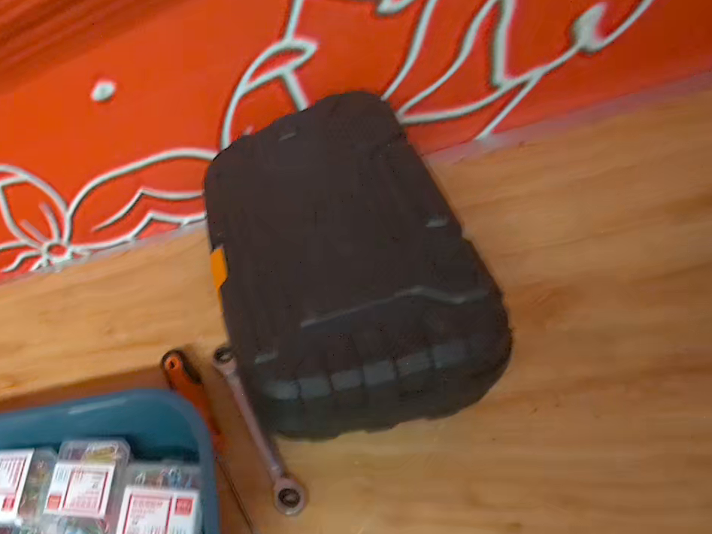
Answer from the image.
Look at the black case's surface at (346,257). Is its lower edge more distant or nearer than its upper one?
Nearer

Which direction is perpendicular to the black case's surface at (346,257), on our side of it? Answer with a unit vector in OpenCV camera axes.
[-0.07, -0.68, -0.73]

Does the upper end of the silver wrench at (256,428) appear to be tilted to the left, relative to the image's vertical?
Yes

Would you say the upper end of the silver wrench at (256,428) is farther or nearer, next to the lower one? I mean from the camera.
Farther

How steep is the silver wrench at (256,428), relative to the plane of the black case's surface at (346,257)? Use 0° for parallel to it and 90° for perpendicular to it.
1°

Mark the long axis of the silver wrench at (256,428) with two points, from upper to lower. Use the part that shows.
(217,348) and (298,513)

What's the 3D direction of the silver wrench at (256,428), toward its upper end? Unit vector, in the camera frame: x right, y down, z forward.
[-0.50, -0.60, 0.62]

